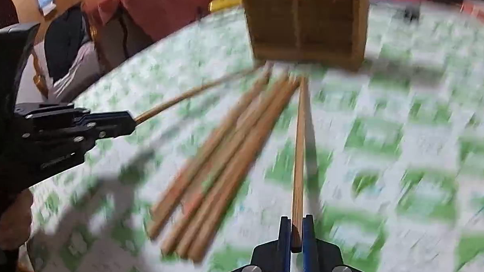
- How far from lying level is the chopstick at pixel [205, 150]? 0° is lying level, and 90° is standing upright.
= 1°.
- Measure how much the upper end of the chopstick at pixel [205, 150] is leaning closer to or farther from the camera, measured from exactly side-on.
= 35° farther from the camera.
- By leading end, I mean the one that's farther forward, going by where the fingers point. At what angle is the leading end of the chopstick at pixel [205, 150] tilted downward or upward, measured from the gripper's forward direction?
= 34° upward.
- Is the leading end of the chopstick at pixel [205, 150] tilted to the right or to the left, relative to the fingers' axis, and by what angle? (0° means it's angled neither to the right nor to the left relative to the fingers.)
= 23° to the right.
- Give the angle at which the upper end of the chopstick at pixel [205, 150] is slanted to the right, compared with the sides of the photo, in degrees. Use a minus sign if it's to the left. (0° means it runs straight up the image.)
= 38
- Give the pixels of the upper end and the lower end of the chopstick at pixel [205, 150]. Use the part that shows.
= [273, 71] and [146, 235]
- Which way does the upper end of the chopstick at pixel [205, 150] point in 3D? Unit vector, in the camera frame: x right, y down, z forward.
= [0.47, -0.65, 0.60]
